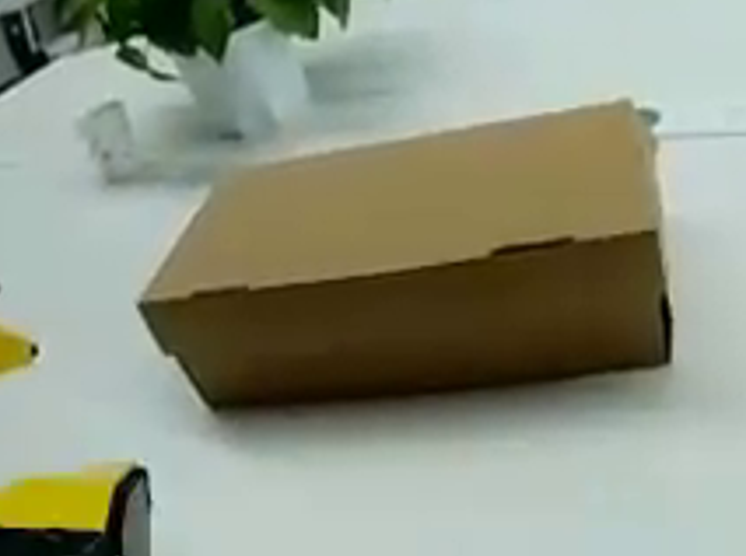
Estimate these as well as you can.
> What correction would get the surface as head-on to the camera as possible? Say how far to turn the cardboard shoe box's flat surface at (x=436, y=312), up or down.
turn it up by 42°
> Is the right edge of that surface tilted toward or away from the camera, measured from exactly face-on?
toward
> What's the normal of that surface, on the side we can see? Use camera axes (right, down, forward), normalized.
x=-0.20, y=0.63, z=-0.75
